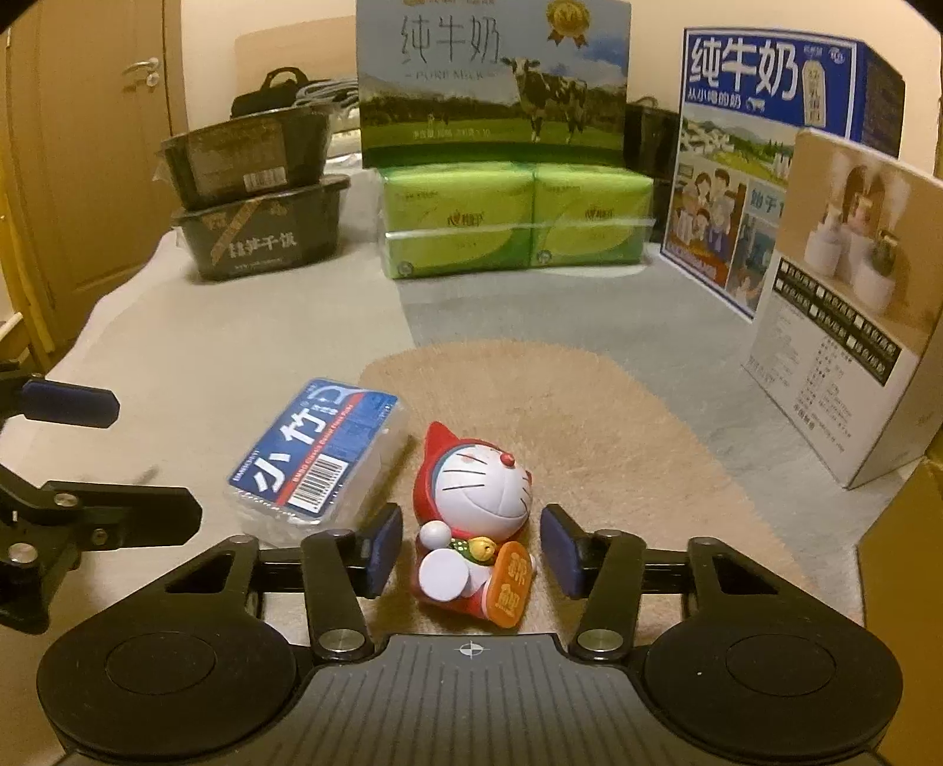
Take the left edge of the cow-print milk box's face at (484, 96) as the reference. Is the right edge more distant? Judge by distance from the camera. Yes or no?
yes
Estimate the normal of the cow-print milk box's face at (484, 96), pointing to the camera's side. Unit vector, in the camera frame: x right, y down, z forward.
[0.20, 0.58, -0.79]
